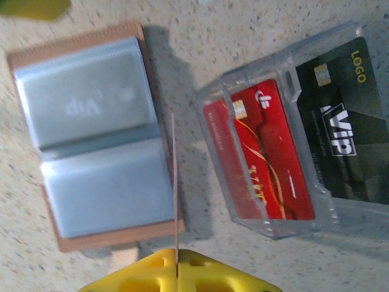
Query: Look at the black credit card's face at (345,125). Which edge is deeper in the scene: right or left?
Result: Left
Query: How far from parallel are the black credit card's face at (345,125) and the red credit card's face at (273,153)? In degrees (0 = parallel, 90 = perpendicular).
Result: 22°
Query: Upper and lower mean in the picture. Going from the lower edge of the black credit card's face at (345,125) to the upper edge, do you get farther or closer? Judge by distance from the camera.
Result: Closer
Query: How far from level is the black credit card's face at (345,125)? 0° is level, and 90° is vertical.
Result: 61°
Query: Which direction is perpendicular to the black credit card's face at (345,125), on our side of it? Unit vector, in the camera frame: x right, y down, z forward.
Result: x=-0.85, y=0.26, z=-0.46
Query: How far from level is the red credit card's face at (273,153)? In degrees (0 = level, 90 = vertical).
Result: 40°
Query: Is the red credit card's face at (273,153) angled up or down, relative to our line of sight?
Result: Down
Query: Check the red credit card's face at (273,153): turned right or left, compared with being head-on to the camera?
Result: Left
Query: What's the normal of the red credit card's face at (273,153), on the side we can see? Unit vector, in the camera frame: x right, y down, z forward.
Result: x=-0.61, y=0.26, z=-0.75
